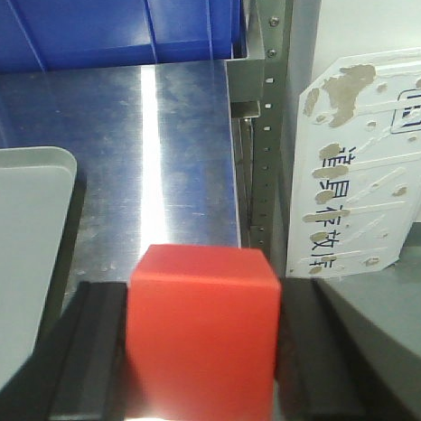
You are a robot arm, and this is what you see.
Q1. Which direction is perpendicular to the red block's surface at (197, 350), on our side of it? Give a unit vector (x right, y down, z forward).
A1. x=0.04, y=0.17, z=-0.99

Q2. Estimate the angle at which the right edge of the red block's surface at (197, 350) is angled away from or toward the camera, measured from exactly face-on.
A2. 1 degree away

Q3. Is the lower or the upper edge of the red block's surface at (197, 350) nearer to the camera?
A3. upper

